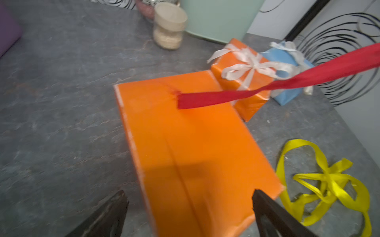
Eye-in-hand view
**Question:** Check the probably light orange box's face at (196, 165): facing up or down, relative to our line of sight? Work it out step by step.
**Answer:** Normal (right, down, forward): [0.27, -0.46, -0.85]
Result: up

